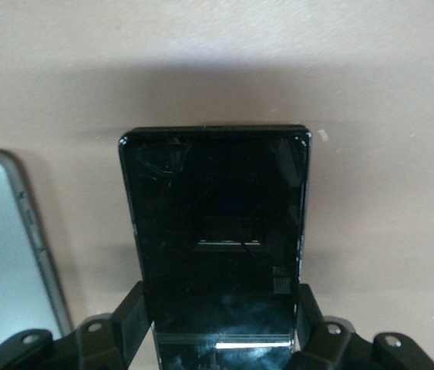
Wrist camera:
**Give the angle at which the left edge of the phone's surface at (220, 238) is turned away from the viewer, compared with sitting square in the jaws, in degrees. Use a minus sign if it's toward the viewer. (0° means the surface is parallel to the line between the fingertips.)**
2

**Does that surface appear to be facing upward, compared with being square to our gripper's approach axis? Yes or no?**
no

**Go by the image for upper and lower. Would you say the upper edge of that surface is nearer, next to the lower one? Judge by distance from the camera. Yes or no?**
yes

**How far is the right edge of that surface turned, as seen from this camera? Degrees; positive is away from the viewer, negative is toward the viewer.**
-6

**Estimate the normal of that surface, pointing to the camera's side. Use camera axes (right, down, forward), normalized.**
x=-0.11, y=0.34, z=-0.93

